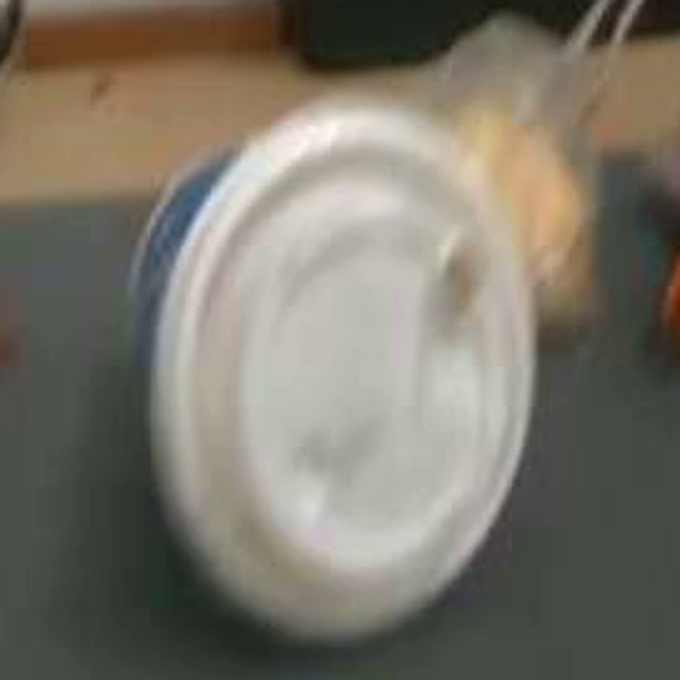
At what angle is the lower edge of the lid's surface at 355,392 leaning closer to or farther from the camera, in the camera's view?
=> 11° farther from the camera.
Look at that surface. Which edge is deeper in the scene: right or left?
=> The right edge.
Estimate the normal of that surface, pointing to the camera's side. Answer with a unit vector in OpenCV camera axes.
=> (0.38, 0.15, -0.91)
